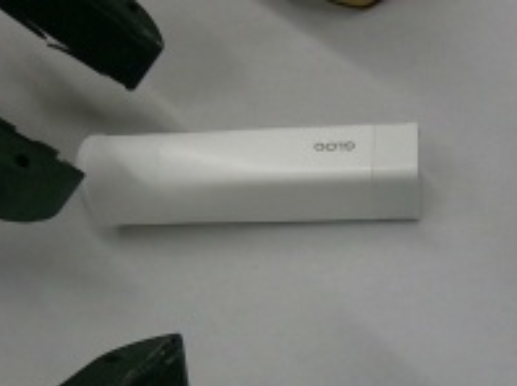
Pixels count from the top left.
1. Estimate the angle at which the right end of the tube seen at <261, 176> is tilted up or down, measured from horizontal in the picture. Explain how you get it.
Ends: right <421, 168>; left <80, 185>
Result: 3 deg up.
